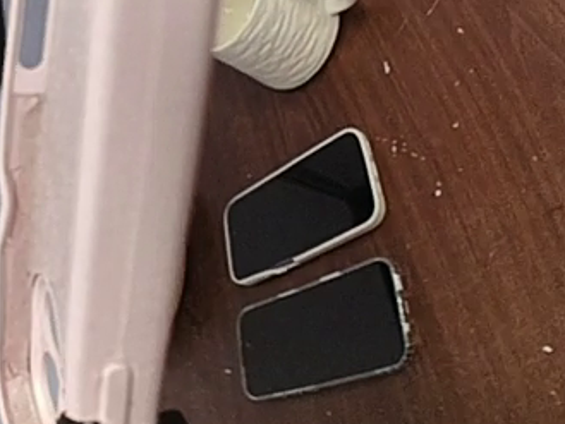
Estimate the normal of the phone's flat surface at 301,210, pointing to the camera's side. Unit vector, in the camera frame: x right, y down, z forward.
[-0.68, -0.16, -0.72]
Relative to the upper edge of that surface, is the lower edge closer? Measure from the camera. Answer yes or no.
yes
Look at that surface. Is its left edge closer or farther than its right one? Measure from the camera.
farther
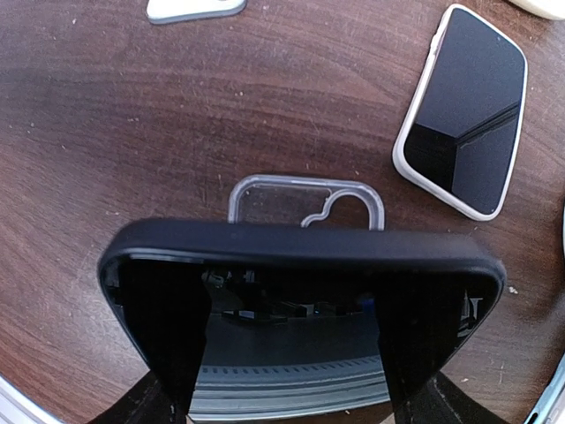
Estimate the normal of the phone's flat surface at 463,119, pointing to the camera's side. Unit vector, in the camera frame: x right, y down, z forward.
[-0.02, -0.11, -0.99]
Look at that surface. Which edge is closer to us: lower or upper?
lower
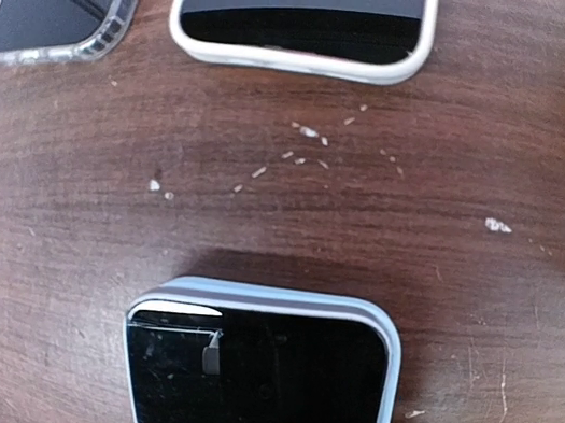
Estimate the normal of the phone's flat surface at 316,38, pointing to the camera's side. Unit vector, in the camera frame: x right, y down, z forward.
[-0.12, 0.04, -0.99]
